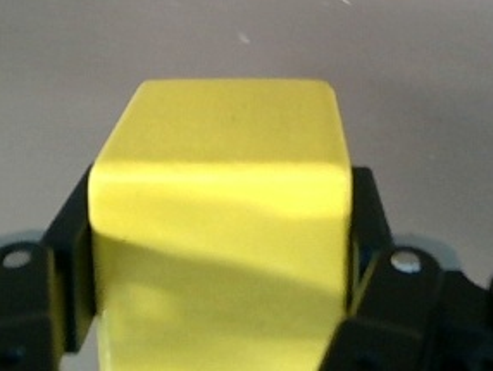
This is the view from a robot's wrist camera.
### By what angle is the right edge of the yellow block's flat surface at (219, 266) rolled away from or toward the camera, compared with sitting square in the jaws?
away from the camera by 1 deg

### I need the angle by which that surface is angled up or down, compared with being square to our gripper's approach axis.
down by 2 deg

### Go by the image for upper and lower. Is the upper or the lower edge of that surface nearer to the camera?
the upper edge

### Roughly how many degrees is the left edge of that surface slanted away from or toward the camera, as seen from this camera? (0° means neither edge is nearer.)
away from the camera by 4 deg

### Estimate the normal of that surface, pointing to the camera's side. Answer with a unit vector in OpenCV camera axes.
(-0.02, 0.46, -0.89)

